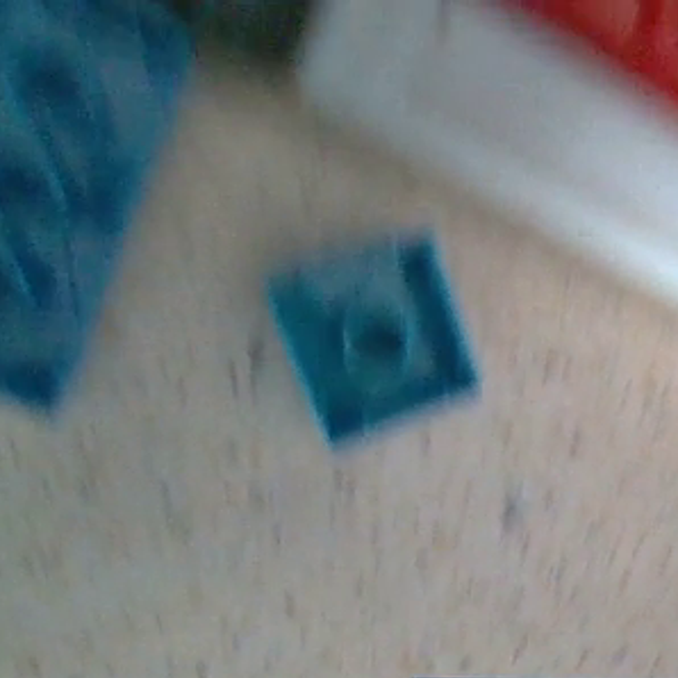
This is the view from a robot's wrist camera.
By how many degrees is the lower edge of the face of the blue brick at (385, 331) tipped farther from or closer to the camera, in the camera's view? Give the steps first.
Normal (right, down, forward): [0.10, 0.07, -0.99]
Result: 4 degrees farther
